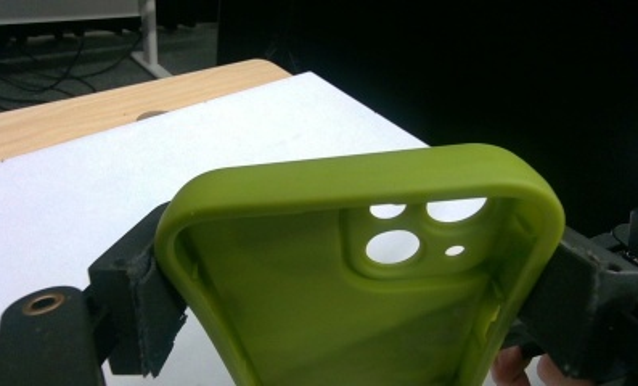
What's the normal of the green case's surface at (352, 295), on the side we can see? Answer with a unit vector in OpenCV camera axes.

[0.06, 0.54, -0.84]

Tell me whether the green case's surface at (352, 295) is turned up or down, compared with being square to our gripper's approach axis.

Down.

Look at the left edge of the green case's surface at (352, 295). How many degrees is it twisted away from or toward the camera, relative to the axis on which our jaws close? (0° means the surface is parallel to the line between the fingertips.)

Toward by 2°.

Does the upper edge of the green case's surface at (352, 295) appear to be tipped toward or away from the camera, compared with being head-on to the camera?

Toward.

